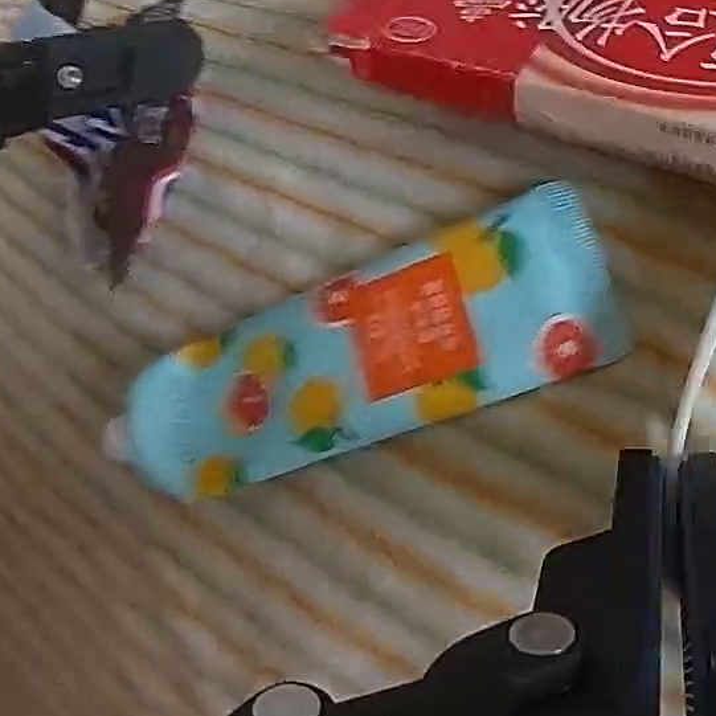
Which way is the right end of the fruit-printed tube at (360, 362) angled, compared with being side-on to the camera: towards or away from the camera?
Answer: Towards
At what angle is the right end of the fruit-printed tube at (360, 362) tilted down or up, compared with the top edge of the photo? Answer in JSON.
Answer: {"direction": "up", "degrees": 22}
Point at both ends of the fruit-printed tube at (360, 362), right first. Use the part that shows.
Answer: (607, 264) and (117, 461)
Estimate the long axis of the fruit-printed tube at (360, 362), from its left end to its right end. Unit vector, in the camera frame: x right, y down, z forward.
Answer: [0.89, -0.36, -0.28]
